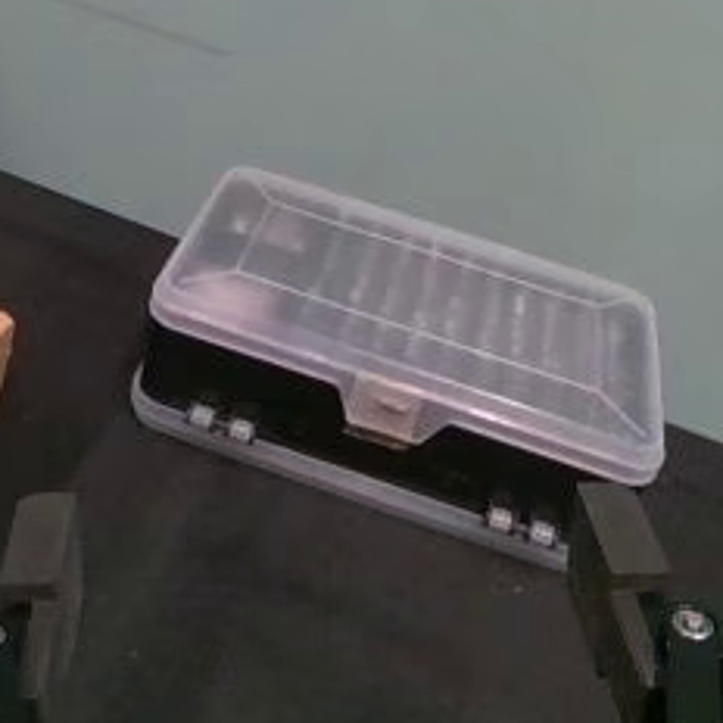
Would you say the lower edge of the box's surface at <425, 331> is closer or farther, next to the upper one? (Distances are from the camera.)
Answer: Closer
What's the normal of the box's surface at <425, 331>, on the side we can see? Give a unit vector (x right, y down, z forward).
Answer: [0.26, -0.73, -0.63]
